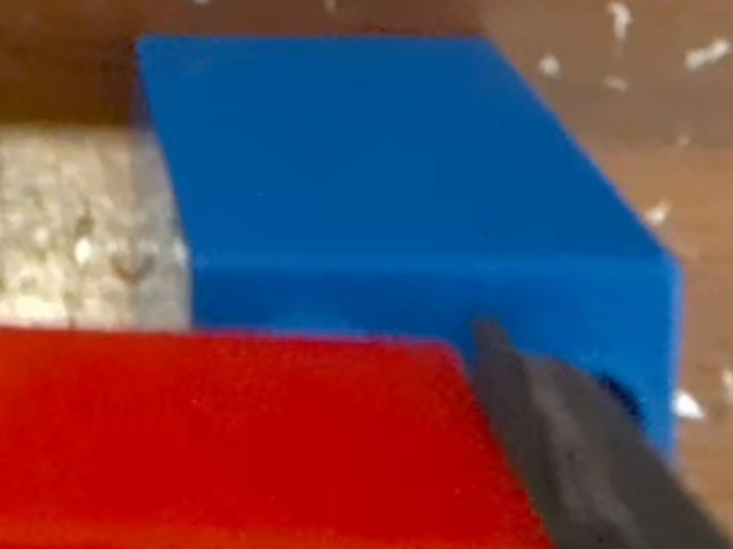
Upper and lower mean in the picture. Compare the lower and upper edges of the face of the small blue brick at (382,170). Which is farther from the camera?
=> The upper edge
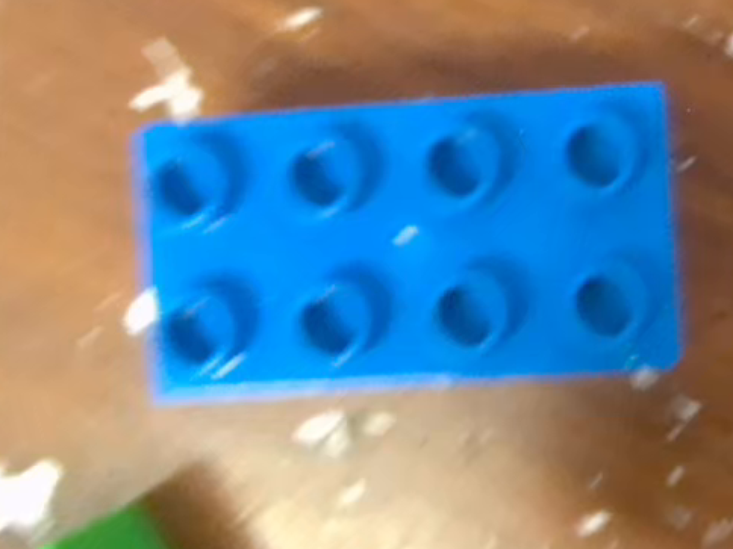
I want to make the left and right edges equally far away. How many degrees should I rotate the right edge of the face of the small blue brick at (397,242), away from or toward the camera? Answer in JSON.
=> {"turn": "away", "degrees": 18}
